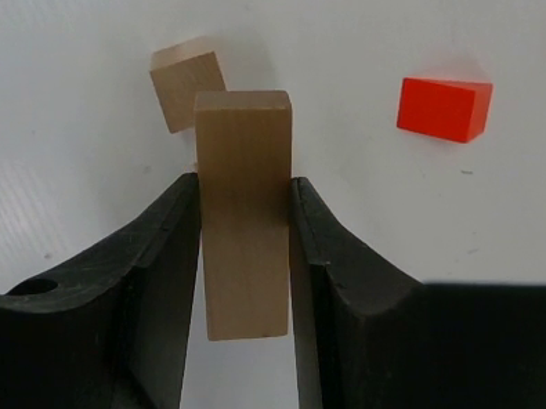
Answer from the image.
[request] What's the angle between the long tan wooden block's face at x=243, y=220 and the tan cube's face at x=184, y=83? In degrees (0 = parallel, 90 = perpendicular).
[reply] 8 deg
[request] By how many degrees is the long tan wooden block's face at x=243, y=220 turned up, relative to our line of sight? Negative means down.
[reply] -33
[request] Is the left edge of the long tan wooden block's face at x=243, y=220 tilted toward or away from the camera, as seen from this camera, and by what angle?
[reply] 3 deg toward the camera
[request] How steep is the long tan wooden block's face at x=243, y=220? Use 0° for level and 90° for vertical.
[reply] 9 deg
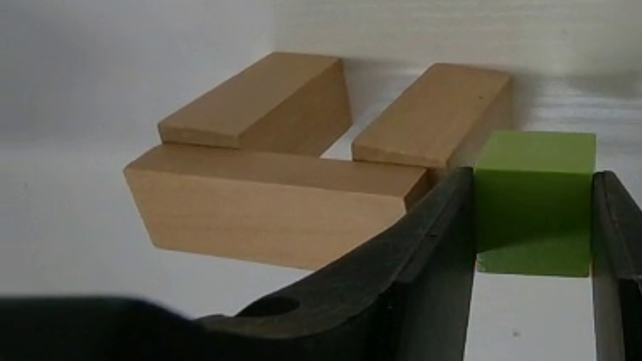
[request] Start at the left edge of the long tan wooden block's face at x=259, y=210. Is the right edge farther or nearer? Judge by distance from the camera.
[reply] nearer
